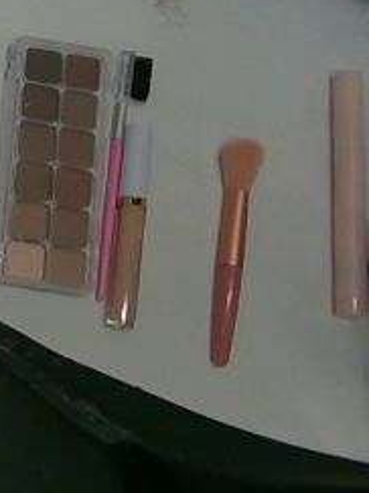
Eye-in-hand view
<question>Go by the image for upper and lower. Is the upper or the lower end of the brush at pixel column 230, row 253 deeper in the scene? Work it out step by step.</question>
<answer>Ends: lower column 219, row 366; upper column 241, row 140
Axis, upper to lower (right, down, forward): (-0.10, 0.97, -0.23)
Result: Upper.</answer>
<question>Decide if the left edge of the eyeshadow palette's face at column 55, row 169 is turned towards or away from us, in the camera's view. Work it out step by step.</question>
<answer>Normal (right, down, forward): (0.50, -0.15, -0.85)
Result: Towards.</answer>
